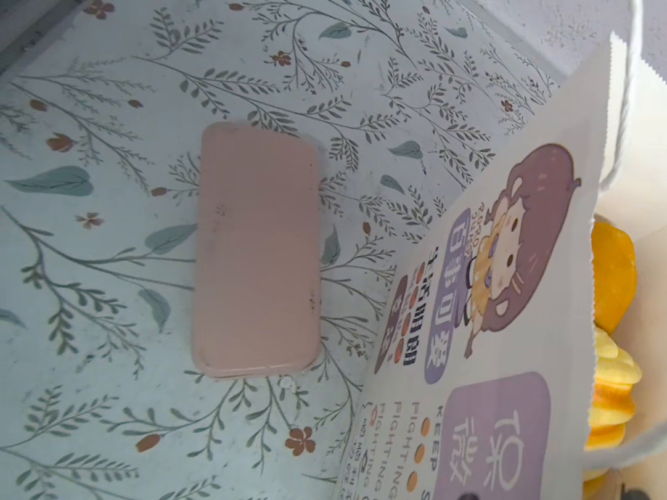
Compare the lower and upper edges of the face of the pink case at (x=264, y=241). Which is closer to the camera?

Lower.

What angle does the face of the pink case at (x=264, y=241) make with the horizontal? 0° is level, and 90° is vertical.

1°.

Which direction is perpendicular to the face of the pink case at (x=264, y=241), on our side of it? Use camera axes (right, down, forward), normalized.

[0.15, -0.30, -0.94]

